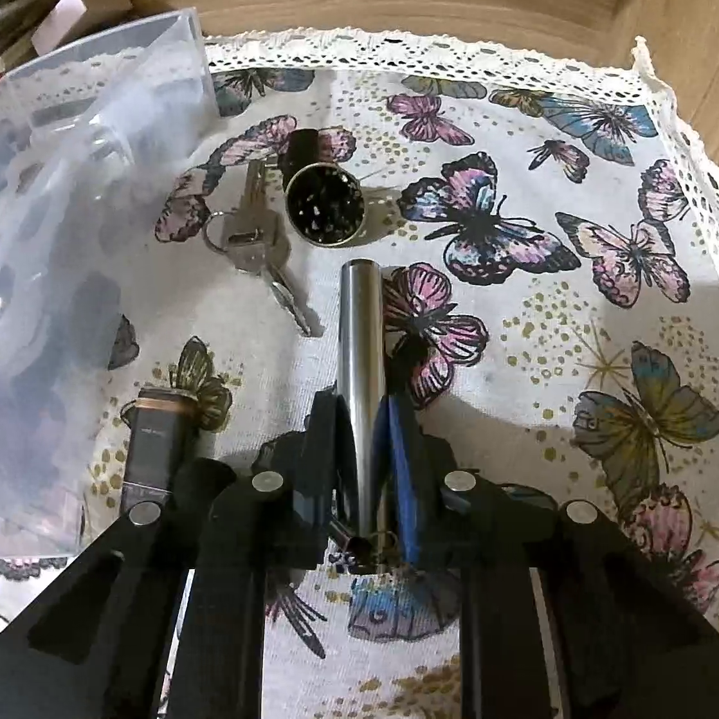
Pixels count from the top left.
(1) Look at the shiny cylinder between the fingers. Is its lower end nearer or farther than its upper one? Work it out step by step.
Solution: Ends: lower 361,538; upper 361,259
Axis, upper to lower (right, down, forward): (0.00, 0.91, -0.42)
Result: Nearer
